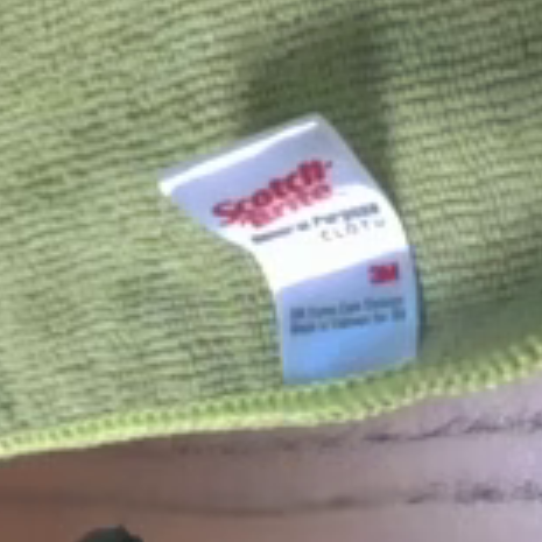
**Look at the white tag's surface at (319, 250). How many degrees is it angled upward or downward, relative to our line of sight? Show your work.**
Normal (right, down, forward): x=-0.48, y=0.38, z=-0.79
Result: 24 degrees down

